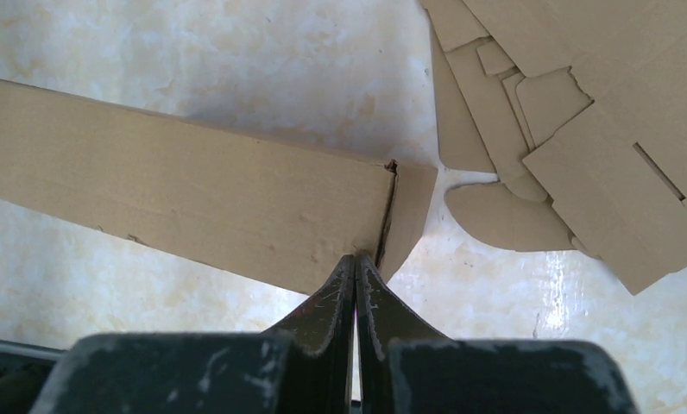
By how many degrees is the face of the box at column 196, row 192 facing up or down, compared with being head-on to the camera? 1° down.
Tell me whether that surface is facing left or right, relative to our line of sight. Left.
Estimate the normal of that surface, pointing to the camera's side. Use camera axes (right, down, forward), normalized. (-0.30, 0.05, -0.95)
